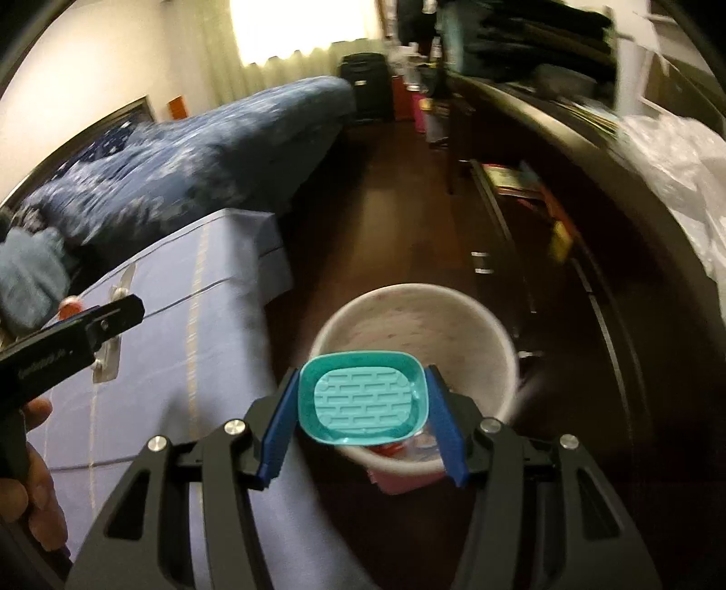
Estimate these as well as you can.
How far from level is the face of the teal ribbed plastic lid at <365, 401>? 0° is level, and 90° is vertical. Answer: 12 degrees
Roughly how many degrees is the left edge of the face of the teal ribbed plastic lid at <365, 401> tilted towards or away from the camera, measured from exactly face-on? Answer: Towards by 3 degrees
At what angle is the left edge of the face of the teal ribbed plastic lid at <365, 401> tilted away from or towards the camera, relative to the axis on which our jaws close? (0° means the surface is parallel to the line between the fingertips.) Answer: Towards by 3 degrees
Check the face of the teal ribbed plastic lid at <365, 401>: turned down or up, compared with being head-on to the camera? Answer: Up
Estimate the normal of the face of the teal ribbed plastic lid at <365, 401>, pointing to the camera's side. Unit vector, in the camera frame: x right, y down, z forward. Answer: [0.05, -0.55, -0.83]
